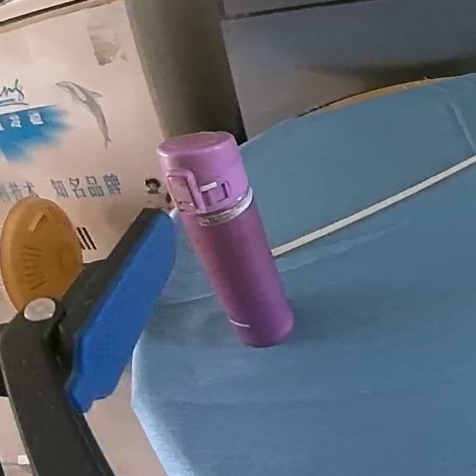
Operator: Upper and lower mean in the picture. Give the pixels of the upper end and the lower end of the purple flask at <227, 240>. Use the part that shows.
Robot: <189, 132> and <272, 346>
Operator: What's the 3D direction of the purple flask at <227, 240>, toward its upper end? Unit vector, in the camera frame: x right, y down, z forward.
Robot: x=-0.25, y=-0.72, z=-0.64
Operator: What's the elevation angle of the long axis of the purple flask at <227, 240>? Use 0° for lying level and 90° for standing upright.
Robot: 89°.
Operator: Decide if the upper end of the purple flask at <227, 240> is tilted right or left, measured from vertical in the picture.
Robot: Left.
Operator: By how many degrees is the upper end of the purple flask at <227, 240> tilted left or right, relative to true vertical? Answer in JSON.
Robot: {"direction": "none", "degrees": 0}
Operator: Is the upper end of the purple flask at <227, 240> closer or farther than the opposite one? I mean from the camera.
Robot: Closer.
